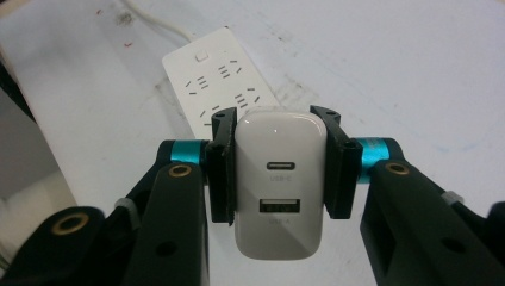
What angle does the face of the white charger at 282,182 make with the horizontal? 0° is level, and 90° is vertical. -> 34 degrees
